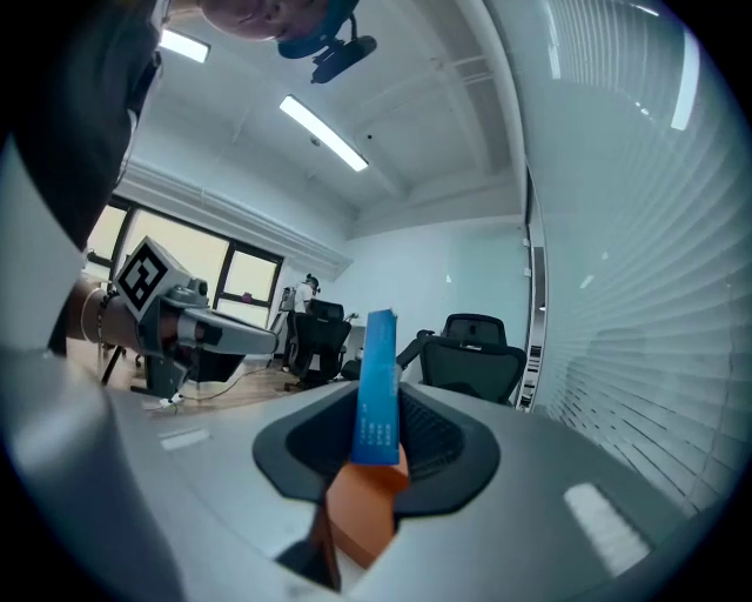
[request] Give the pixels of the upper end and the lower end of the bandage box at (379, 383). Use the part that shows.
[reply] (383, 309) and (375, 466)
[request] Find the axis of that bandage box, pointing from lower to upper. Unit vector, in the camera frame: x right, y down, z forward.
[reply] [0.06, -0.75, 0.66]
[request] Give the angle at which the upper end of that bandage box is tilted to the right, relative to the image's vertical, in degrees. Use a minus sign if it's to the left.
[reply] 3
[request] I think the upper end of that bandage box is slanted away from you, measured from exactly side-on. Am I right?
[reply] yep
